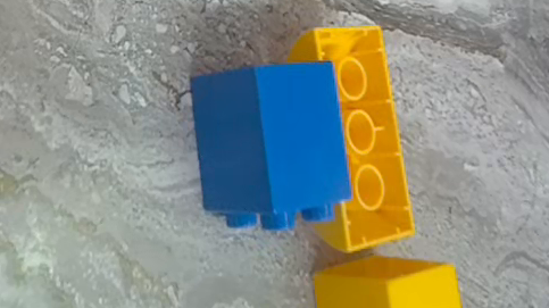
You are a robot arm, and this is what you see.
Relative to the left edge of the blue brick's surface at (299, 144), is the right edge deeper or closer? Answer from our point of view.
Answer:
deeper
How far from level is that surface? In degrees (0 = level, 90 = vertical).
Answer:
2°
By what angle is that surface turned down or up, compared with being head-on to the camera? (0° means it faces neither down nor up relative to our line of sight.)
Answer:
4° up
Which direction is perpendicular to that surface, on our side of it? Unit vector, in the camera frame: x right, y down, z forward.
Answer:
[0.64, -0.04, -0.77]
